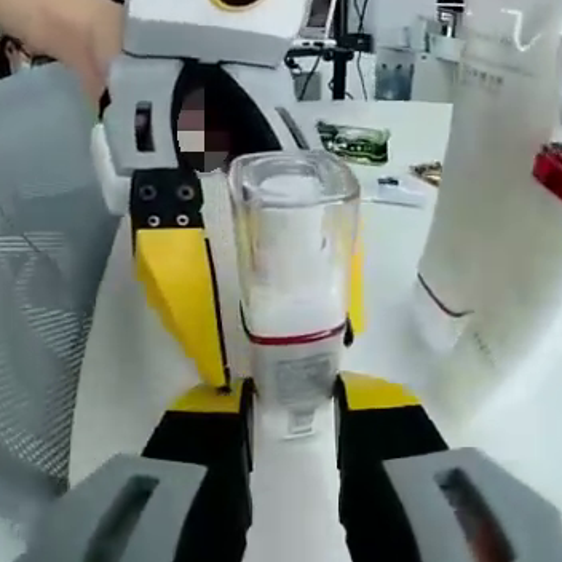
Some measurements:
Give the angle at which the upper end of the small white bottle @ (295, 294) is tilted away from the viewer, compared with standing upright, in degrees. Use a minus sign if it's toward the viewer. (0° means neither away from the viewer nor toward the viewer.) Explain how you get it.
Ends: upper (296, 151); lower (293, 436)
Axis, lower to upper (right, down, forward): [-0.01, -0.85, -0.53]
Up: [-0.02, -0.74, -0.67]
Result: 10
